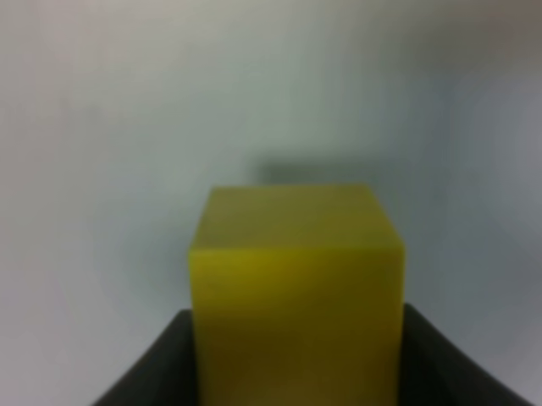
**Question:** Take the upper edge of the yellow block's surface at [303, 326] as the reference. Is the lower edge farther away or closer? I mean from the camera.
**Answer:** Farther away

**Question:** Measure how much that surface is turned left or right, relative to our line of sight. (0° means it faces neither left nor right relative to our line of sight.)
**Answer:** Right by 4°

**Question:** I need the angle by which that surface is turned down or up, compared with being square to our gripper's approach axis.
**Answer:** Up by 7°

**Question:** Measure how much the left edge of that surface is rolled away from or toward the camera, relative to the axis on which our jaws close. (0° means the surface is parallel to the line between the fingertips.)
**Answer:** 0°

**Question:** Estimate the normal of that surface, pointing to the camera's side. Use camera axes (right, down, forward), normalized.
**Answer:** x=0.01, y=0.26, z=-0.96

